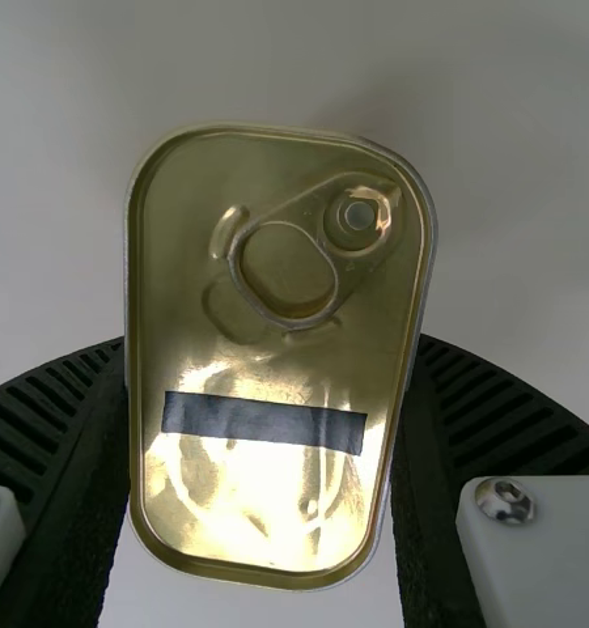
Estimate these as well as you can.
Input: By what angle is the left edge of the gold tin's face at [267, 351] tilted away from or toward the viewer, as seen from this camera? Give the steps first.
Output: Normal (right, down, forward): [-0.06, 0.19, -0.98]
Result: Away from the viewer by 7°.
